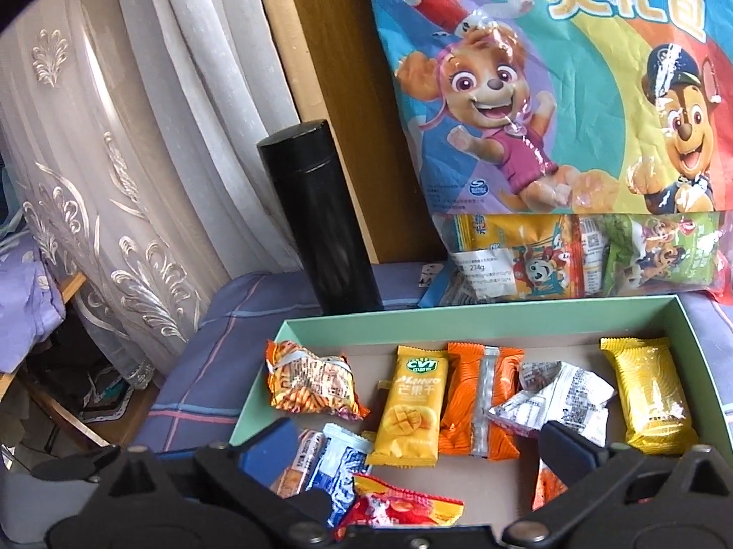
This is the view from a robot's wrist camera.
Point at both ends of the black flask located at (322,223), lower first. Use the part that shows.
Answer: (357,320) and (291,126)
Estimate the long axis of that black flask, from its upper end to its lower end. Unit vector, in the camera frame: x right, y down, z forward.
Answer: [0.25, 0.80, 0.54]
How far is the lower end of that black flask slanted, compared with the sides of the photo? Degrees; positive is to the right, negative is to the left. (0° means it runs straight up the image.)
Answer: 19
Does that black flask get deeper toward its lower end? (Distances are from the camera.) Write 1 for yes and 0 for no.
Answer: 1
